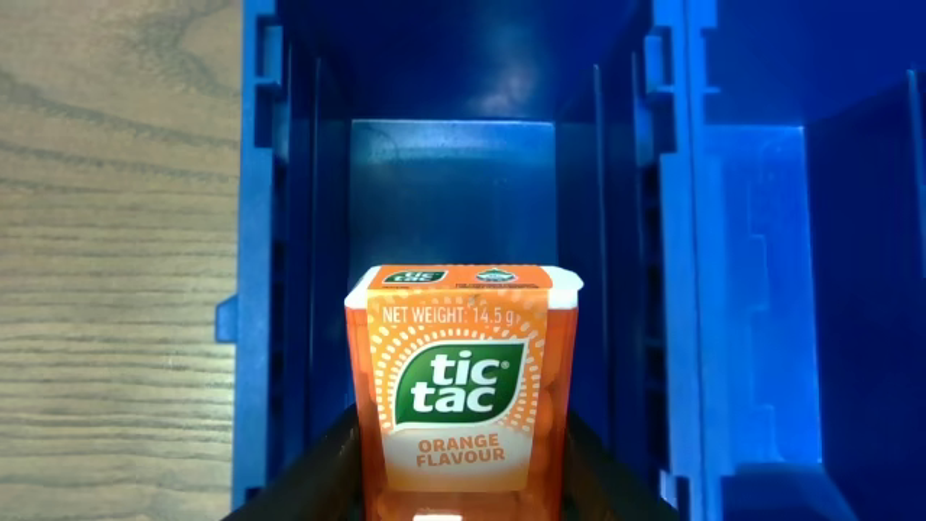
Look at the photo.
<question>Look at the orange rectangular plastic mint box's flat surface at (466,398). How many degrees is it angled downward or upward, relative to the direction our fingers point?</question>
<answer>Upward by 13 deg</answer>
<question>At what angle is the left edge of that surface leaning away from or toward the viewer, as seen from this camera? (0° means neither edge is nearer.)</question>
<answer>Toward the viewer by 2 deg</answer>
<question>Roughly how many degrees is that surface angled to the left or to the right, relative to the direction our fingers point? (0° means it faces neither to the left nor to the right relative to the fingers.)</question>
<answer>To the right by 4 deg</answer>
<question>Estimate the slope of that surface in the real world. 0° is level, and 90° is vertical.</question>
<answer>18 deg</answer>
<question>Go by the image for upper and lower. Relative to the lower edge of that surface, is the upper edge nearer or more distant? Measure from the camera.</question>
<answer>Nearer</answer>
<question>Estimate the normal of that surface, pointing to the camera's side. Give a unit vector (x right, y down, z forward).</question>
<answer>[0.02, 0.23, -0.97]</answer>
